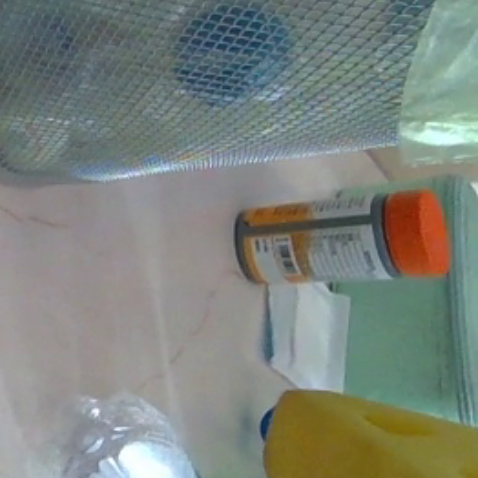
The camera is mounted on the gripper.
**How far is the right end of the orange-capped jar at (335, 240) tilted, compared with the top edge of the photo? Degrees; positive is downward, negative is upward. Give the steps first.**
Ends: right (448, 230); left (236, 248)
Result: -5

